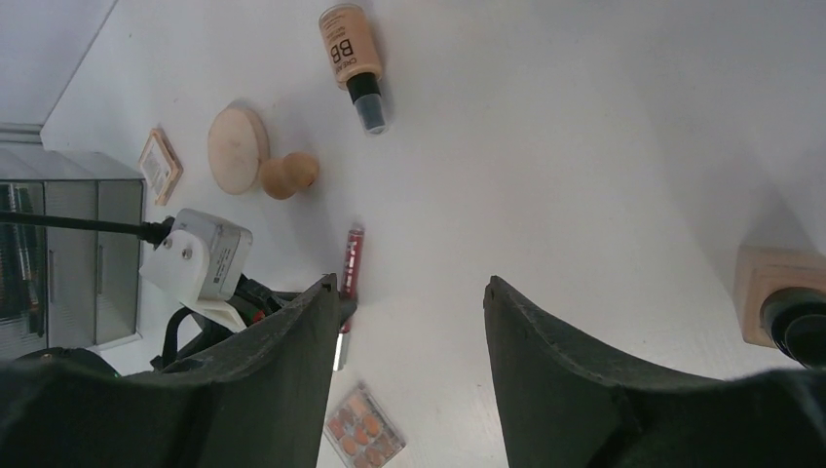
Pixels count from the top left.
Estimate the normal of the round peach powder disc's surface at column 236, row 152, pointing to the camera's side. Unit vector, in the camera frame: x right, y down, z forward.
x=-0.54, y=0.11, z=-0.84
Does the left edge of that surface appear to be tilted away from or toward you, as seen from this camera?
Away
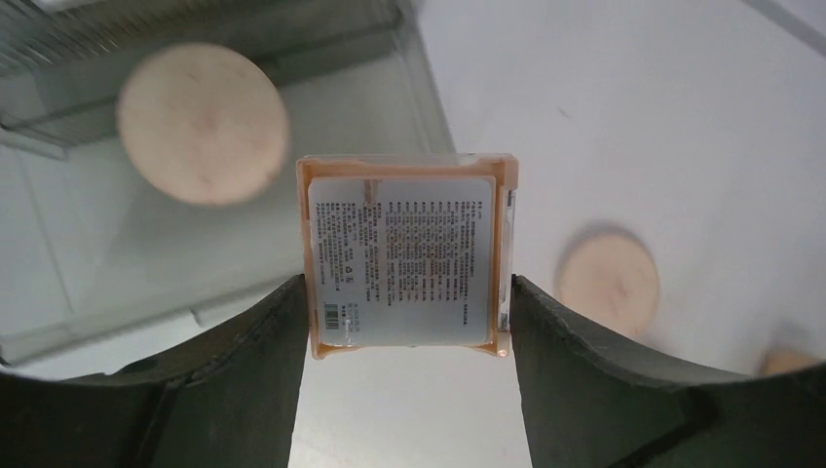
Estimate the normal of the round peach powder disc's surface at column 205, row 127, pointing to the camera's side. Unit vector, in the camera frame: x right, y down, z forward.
x=0.16, y=-0.01, z=-0.99
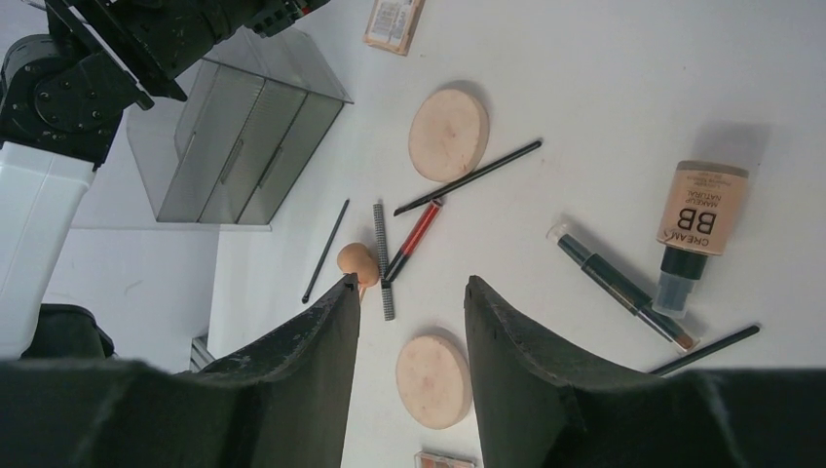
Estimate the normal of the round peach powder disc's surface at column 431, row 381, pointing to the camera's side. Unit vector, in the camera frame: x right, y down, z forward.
x=-0.67, y=-0.01, z=-0.75
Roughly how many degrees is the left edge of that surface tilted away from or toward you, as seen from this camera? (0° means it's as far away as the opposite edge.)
41 degrees away
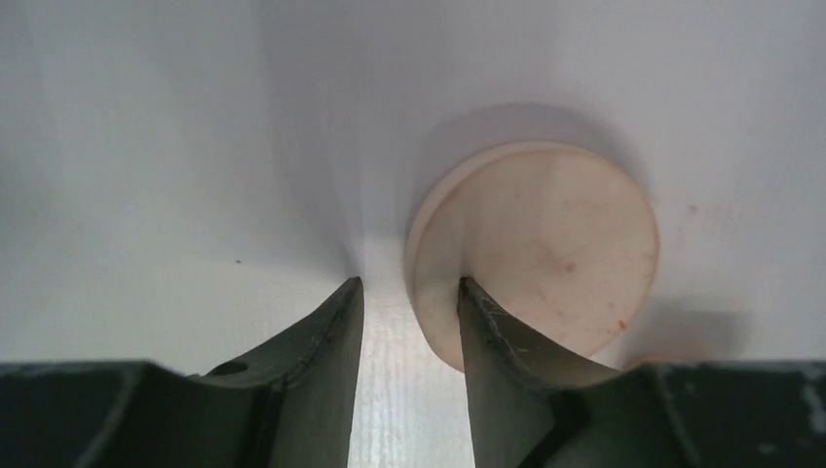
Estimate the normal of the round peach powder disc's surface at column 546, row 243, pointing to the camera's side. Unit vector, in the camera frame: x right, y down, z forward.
x=0.06, y=0.38, z=-0.92
